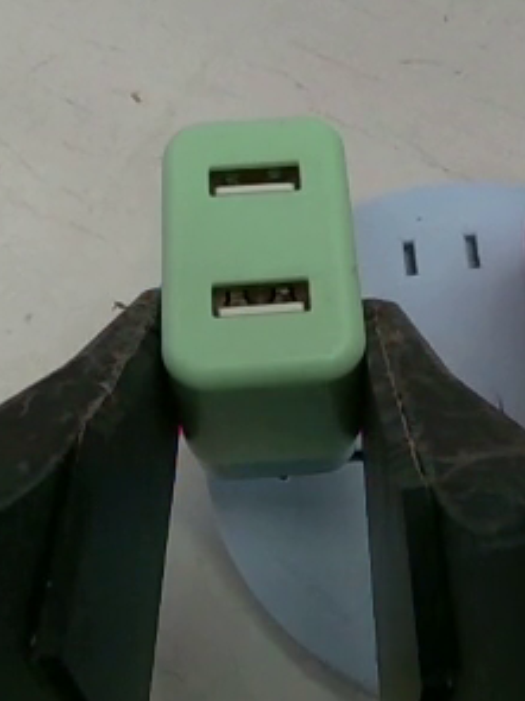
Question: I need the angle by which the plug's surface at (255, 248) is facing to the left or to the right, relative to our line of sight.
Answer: To the left by 4°.

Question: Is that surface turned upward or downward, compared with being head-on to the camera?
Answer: Upward.

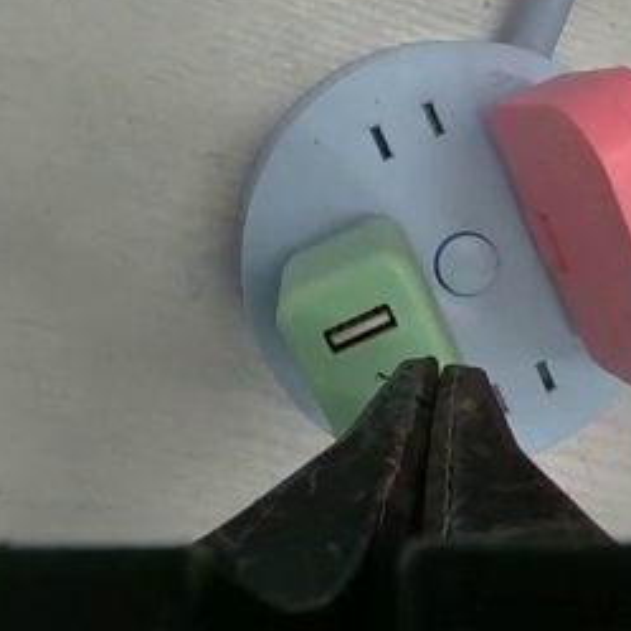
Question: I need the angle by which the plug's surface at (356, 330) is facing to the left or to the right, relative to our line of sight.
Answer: 0°.

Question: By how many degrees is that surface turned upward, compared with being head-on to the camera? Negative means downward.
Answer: -14

